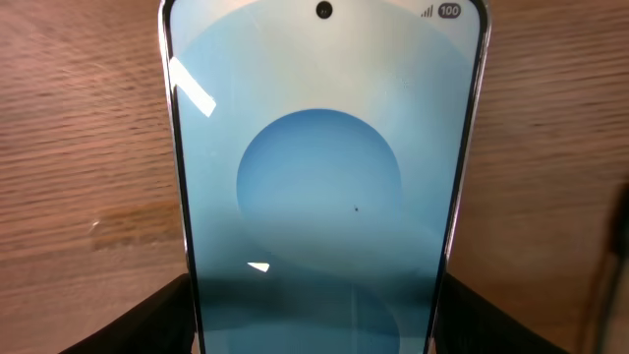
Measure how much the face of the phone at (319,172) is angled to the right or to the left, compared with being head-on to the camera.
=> To the right by 1 degree
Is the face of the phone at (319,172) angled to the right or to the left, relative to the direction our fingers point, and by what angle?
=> 0 degrees
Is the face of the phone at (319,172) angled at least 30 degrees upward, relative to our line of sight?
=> No
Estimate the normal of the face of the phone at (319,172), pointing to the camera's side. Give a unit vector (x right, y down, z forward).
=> (0.00, 0.28, -0.96)
